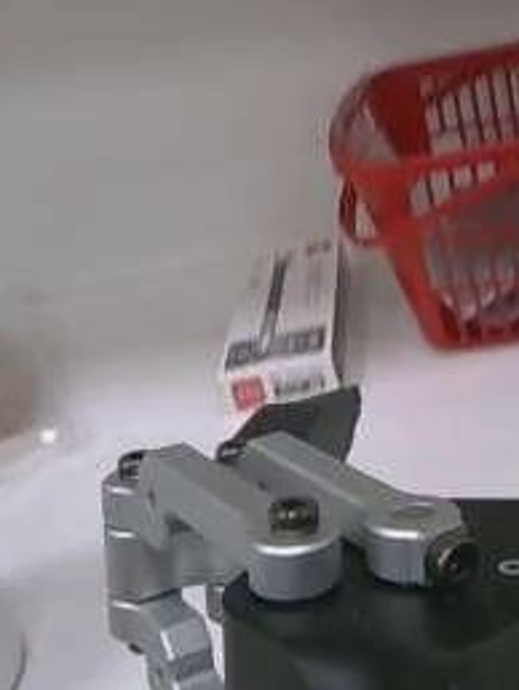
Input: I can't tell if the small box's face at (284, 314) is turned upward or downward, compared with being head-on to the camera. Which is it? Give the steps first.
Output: Normal (right, down, forward): (-0.26, -0.85, -0.46)
Result: up
